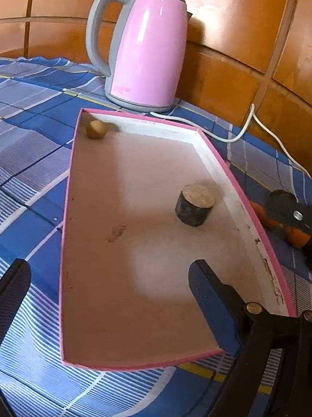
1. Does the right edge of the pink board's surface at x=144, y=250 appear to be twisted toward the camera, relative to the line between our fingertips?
no
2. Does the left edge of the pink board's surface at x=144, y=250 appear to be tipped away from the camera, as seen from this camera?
no
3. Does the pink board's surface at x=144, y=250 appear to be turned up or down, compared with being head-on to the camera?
up
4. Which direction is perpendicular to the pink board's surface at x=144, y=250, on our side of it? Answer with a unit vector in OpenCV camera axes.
[0.31, -0.66, -0.69]
